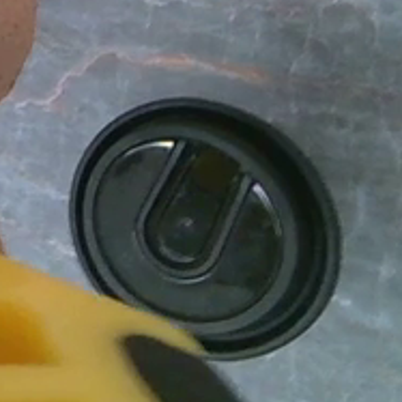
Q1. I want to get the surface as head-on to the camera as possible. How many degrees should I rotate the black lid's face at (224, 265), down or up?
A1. turn it up by 5 degrees

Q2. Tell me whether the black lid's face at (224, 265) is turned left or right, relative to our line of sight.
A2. left

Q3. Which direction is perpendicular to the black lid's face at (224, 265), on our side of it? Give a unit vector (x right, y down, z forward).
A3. [-0.27, 0.03, -0.96]

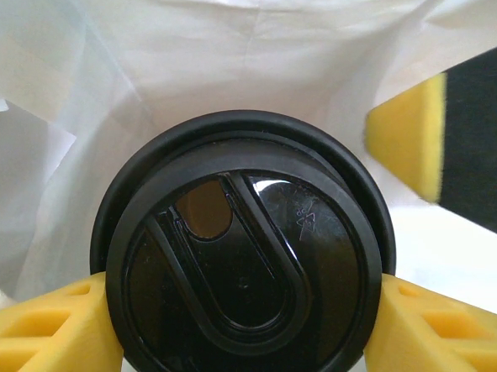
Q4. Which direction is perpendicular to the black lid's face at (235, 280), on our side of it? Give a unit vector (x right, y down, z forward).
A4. [0.03, 0.12, -0.99]

